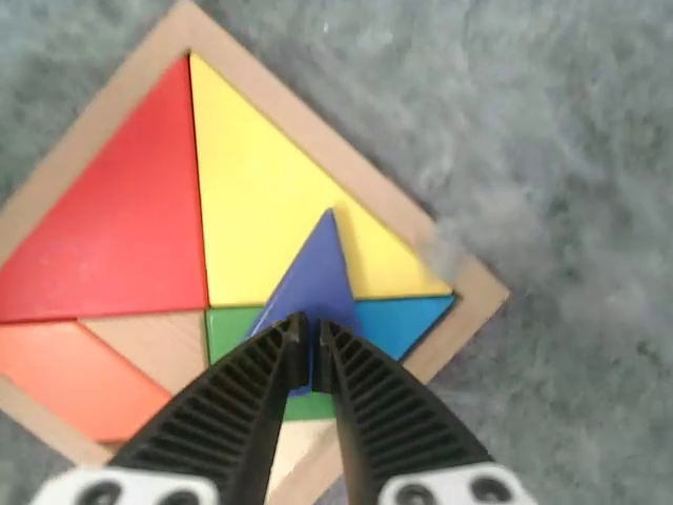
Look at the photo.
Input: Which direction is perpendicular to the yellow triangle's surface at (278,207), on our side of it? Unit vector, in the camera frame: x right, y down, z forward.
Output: (0.07, 0.09, -0.99)
